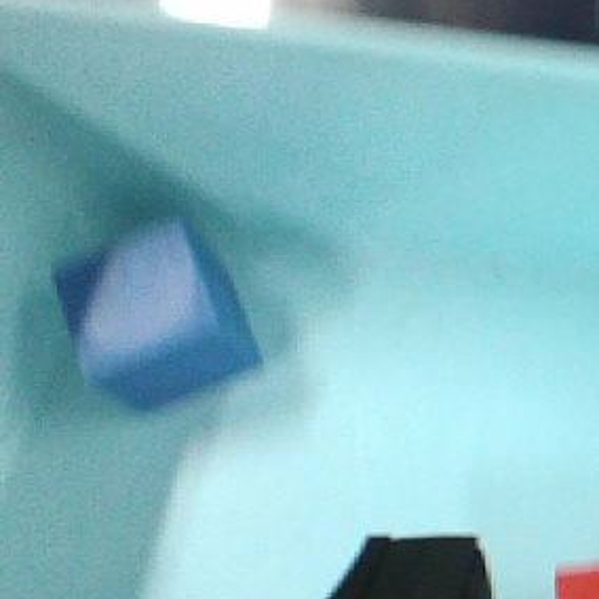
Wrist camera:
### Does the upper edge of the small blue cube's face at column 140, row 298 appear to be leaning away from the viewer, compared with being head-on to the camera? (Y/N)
Y

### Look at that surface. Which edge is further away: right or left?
left

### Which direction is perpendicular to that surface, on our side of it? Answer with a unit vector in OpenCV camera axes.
[-0.29, -0.38, -0.88]

